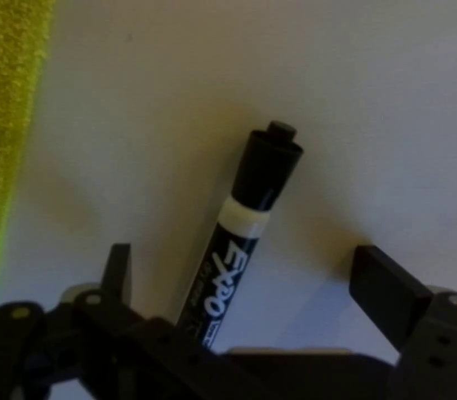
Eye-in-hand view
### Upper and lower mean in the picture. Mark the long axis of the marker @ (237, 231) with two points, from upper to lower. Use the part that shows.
(283, 123) and (191, 339)

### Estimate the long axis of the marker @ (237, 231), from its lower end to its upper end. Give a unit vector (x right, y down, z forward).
(0.33, -0.85, -0.40)

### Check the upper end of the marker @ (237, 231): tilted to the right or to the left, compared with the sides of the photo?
To the right

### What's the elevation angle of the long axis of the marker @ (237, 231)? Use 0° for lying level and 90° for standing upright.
0°

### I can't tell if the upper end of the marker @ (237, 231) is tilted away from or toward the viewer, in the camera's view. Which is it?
Toward the viewer

